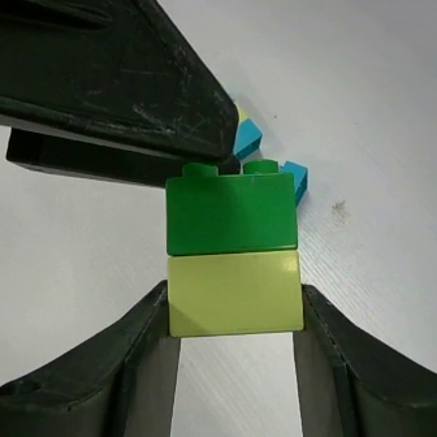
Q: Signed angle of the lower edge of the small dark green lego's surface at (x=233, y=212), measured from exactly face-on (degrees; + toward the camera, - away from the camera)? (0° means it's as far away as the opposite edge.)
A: 8
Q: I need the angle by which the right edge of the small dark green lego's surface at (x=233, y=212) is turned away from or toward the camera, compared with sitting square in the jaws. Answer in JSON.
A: {"direction": "toward", "degrees": 1}
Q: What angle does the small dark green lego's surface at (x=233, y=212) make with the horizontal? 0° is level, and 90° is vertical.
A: 19 degrees.
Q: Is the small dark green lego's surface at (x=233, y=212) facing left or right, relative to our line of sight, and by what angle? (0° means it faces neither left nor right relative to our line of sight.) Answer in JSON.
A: {"direction": "left", "degrees": 2}
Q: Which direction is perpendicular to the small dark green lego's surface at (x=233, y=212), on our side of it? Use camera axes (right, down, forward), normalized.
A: x=-0.07, y=-0.13, z=-0.99
